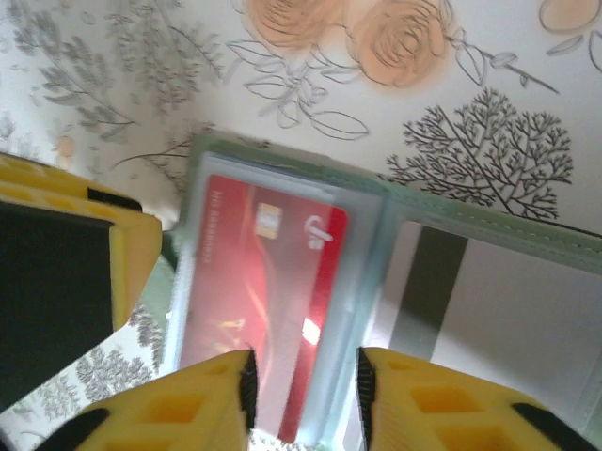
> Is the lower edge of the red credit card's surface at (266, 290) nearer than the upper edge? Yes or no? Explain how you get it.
Normal (right, down, forward): (-0.40, 0.14, -0.91)
Result: No.
